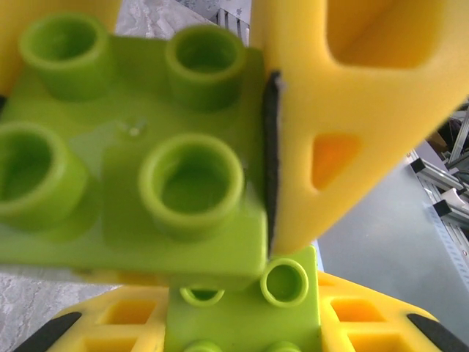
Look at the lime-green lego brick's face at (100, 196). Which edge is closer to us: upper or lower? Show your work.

Normal (right, down, forward): [0.06, -0.32, -0.95]
Result: lower

